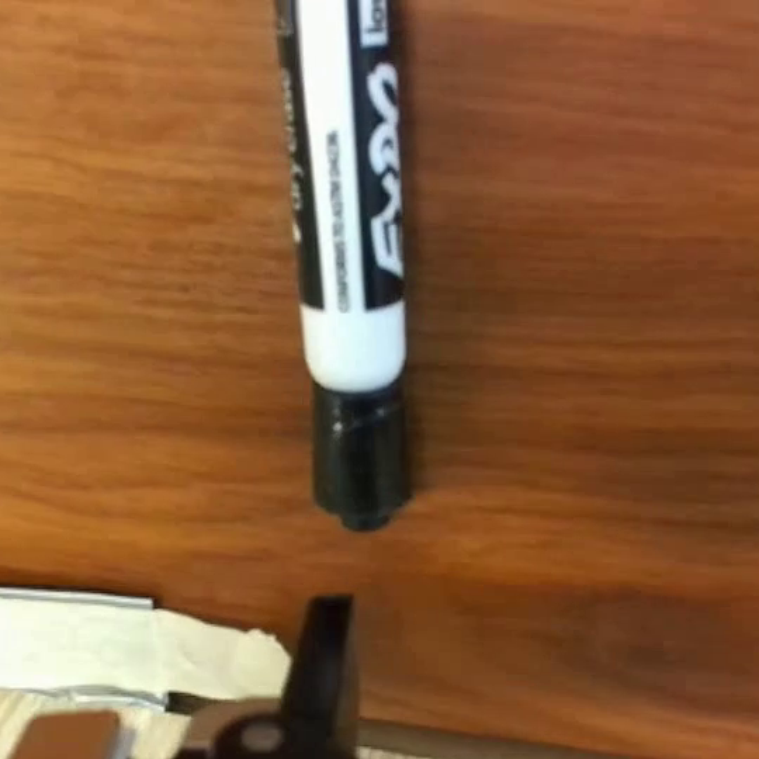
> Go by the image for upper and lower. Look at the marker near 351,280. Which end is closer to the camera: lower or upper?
The upper end
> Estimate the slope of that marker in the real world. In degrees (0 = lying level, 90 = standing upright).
3°
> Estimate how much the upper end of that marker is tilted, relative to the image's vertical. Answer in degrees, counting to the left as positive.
3
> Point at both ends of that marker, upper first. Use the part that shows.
336,0 and 365,530
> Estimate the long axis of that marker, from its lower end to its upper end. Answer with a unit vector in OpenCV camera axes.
x=-0.04, y=-0.92, z=-0.39
